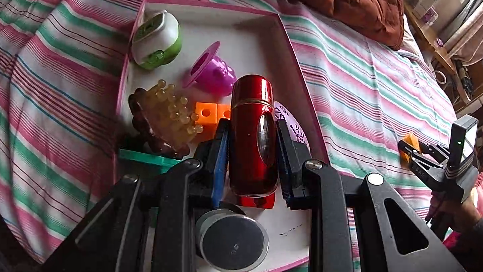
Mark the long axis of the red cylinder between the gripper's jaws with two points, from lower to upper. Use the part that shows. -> (251, 196) and (253, 74)
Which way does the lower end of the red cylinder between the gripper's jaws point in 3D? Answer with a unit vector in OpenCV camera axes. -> (-0.04, 0.95, -0.32)
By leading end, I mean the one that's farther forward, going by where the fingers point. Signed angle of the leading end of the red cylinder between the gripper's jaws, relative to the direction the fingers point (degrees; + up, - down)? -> 38
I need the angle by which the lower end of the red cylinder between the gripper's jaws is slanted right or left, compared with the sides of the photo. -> Left by 1°.
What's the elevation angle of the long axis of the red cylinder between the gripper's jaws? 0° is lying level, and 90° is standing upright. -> 1°.
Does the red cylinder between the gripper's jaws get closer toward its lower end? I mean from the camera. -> Yep.
